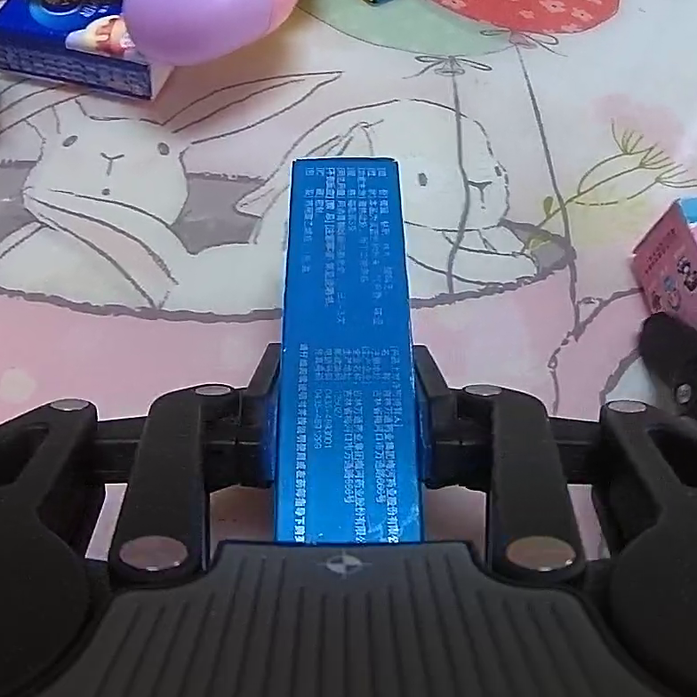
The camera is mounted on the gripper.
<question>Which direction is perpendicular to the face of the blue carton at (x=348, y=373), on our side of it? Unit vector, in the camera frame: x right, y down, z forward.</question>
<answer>x=-0.03, y=-0.51, z=-0.86</answer>
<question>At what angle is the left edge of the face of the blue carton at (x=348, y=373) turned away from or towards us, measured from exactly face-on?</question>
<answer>2 deg away.</answer>
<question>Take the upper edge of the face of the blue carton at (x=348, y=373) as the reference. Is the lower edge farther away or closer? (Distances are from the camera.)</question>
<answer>Closer.</answer>
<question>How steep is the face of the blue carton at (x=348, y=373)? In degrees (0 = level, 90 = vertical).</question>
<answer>9 deg.</answer>
